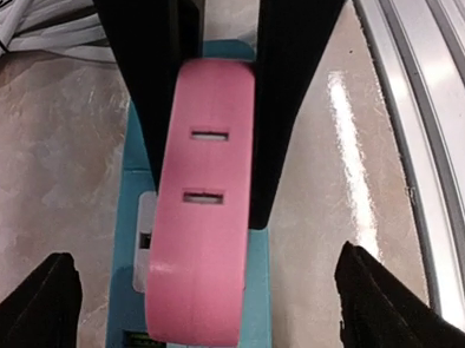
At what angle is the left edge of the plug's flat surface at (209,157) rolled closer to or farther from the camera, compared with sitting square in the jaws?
Farther by 1 degree
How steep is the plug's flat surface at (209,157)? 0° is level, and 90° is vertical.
5 degrees
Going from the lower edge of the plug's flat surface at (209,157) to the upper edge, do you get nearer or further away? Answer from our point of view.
Further away
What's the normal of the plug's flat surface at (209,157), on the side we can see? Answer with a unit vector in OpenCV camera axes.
[0.03, -0.38, -0.92]
